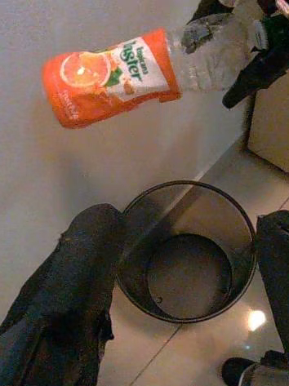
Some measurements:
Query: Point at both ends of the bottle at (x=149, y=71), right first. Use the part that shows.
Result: (x=255, y=40) and (x=49, y=101)
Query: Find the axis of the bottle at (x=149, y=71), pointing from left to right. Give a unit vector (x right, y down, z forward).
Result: (0.96, -0.24, -0.16)
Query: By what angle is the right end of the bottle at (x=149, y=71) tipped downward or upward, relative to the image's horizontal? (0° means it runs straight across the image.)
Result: 17° up
